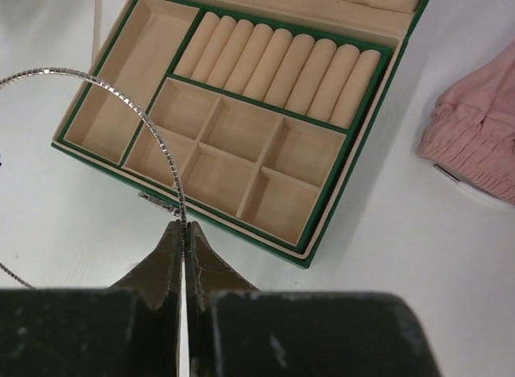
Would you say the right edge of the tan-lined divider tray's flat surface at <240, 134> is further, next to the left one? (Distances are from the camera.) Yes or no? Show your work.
Normal (right, down, forward): (-0.11, -0.23, -0.97)
Result: No
